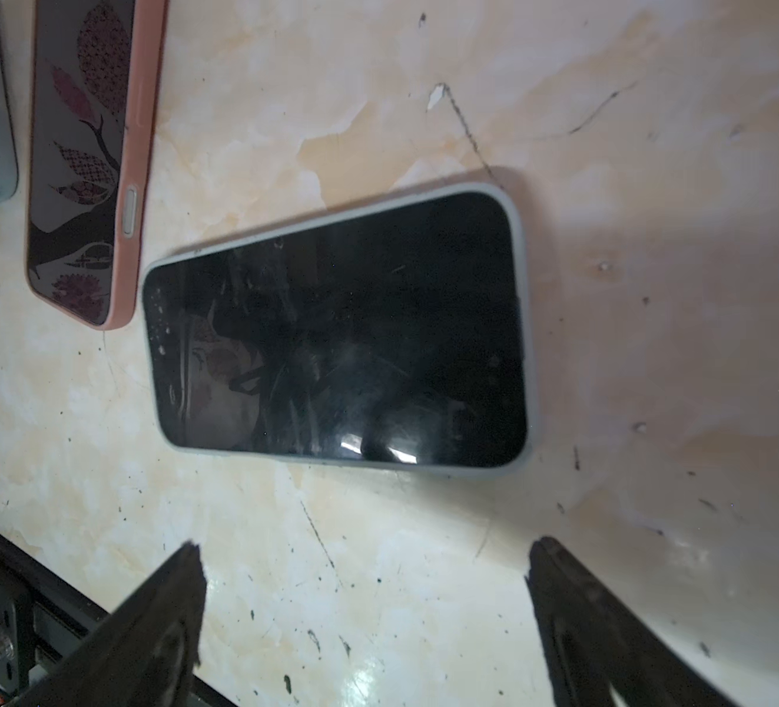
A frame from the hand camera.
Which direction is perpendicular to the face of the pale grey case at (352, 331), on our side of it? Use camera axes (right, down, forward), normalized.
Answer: [-0.39, 0.14, -0.91]
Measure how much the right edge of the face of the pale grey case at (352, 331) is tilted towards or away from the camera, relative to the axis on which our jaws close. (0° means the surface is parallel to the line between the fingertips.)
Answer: 27 degrees towards
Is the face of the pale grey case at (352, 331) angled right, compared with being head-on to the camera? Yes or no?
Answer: No
